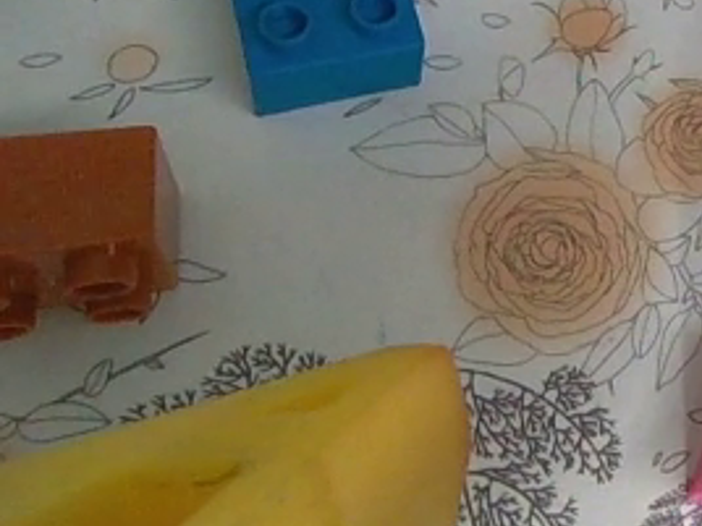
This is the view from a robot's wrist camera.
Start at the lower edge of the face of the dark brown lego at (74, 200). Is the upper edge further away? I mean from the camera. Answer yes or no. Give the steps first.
Normal (right, down, forward): [0.00, -0.30, -0.95]
Result: Yes.
